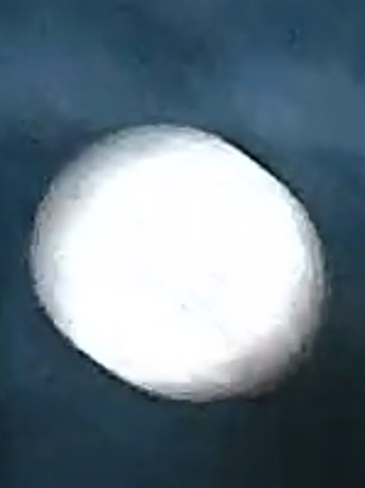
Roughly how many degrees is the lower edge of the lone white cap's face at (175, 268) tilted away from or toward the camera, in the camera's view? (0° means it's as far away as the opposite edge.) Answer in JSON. {"direction": "toward", "degrees": 10}
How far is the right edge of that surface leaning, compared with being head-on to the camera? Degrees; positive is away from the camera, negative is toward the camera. -17
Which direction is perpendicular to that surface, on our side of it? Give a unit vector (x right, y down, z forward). (-0.28, -0.17, -0.94)
